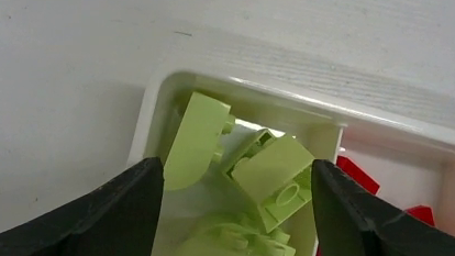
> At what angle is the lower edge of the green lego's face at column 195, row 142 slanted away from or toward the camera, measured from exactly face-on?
1° toward the camera
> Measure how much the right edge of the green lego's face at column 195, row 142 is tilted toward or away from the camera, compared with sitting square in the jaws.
9° away from the camera
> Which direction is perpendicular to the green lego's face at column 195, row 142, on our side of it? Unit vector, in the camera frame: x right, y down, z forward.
(0.08, -0.05, -1.00)
